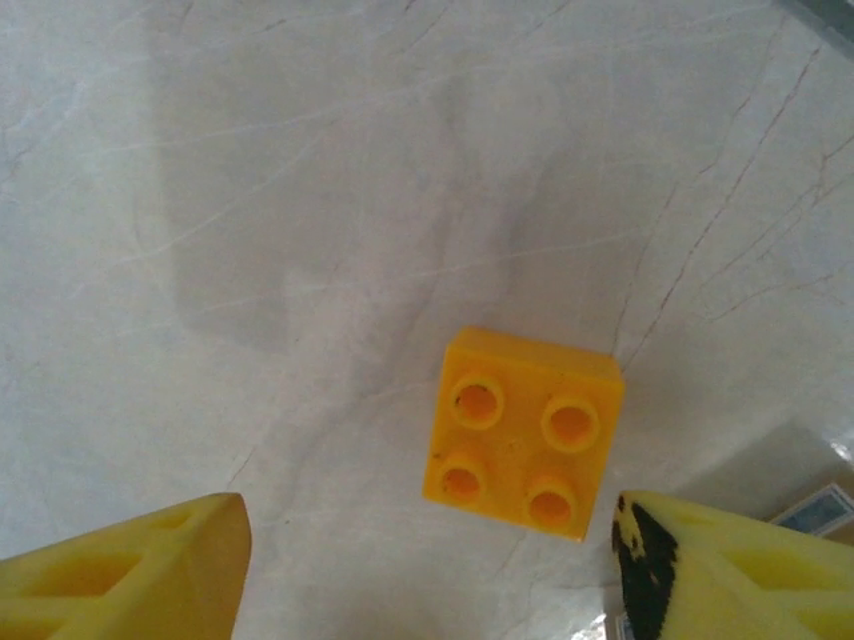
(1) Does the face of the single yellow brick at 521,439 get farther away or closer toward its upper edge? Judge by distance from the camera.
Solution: closer
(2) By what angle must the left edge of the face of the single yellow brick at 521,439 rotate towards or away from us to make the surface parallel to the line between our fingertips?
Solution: turn it 15 deg towards us
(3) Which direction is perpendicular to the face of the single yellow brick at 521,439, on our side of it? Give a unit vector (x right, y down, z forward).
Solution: [-0.26, 0.18, -0.95]
